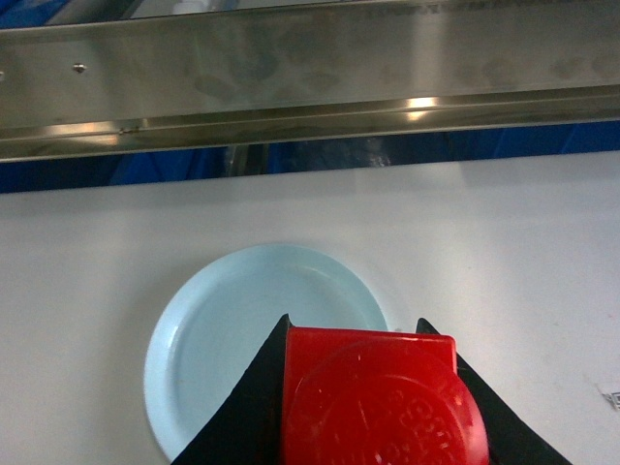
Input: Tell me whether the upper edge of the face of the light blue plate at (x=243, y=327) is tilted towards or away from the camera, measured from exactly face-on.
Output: Away from the camera
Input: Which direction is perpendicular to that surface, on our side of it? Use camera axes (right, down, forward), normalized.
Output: (-0.06, -0.52, -0.85)
